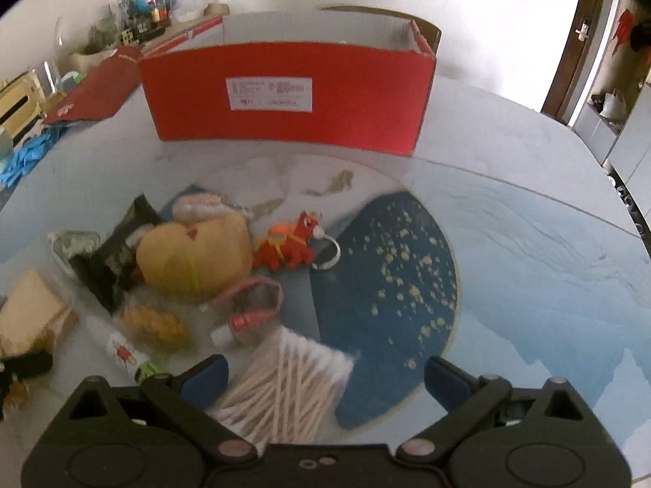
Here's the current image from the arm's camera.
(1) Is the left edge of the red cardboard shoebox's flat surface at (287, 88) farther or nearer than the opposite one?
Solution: farther
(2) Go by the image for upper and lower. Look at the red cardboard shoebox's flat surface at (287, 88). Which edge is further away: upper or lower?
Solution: lower
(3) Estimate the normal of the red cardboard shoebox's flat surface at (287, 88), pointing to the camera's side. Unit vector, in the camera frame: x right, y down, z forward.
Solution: [-0.16, 0.80, -0.57]
